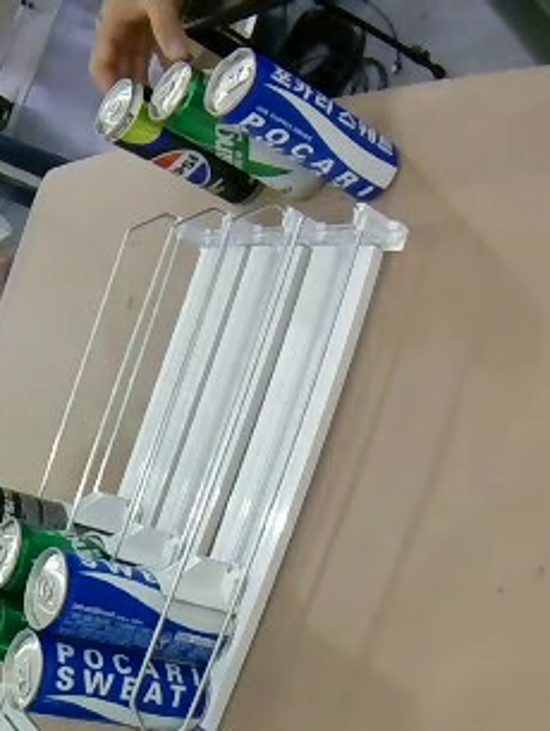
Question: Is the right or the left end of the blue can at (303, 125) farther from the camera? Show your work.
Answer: Ends: right (390, 183); left (213, 72)
Axis, left to right (right, down, forward): x=0.74, y=0.34, z=0.58
Result: right

